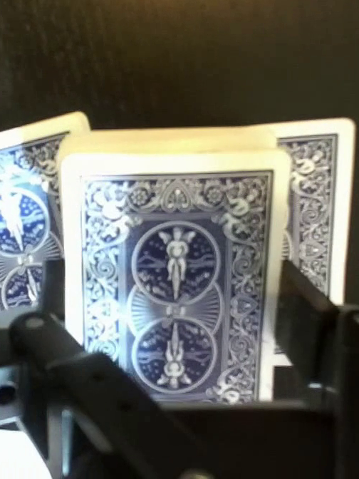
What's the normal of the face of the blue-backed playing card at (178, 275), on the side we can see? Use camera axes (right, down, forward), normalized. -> [0.16, 0.28, -0.95]
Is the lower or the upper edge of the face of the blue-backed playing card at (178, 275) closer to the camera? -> The upper edge.
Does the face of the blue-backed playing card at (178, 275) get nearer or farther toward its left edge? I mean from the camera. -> Nearer.
